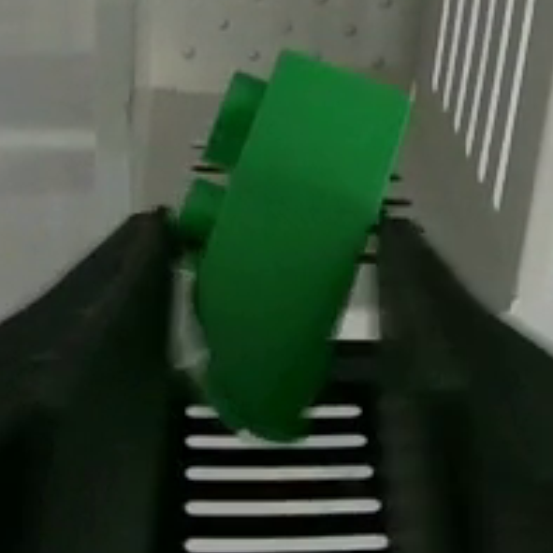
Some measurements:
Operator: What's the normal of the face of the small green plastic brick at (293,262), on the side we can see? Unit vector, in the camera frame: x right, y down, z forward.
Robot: [0.07, -0.04, -1.00]
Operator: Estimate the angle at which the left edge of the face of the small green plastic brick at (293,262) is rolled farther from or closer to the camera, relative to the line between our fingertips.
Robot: 6° closer to the camera
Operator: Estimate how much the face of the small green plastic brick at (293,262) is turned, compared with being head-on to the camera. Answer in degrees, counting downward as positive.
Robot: -3
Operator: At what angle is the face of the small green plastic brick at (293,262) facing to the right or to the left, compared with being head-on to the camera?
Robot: 5° to the right
